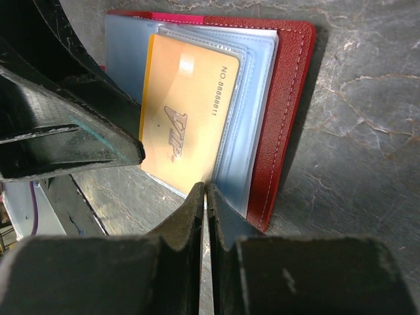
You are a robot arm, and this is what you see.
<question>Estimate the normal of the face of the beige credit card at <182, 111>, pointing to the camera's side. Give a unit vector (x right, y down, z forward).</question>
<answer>(-0.54, 0.29, -0.79)</answer>
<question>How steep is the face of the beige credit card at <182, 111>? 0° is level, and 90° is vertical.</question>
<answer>9 degrees</answer>
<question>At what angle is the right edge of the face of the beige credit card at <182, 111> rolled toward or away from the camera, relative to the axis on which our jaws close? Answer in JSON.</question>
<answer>{"direction": "toward", "degrees": 34}</answer>
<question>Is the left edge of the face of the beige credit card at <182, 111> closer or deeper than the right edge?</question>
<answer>Deeper</answer>
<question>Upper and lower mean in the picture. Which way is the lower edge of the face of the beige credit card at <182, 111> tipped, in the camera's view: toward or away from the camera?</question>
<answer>Away</answer>
